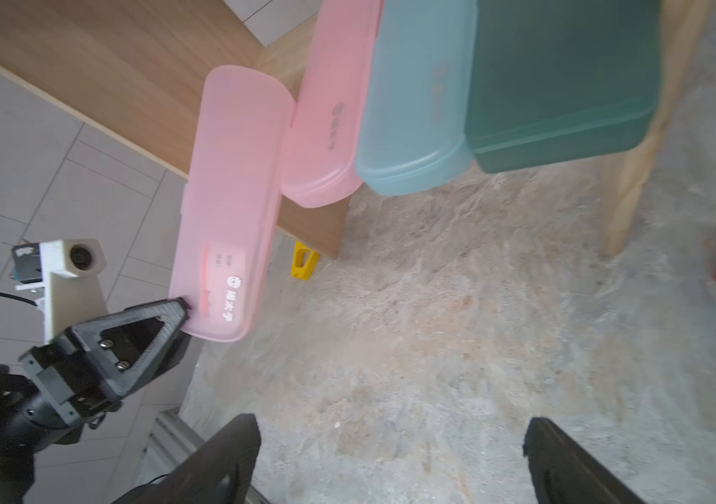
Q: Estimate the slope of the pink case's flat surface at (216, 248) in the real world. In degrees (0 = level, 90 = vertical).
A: 39 deg
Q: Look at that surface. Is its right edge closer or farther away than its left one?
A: closer
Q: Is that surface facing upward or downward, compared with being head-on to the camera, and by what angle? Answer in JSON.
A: {"direction": "down", "degrees": 5}
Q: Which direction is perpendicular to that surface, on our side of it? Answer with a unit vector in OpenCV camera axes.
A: (-0.17, 0.08, -0.98)
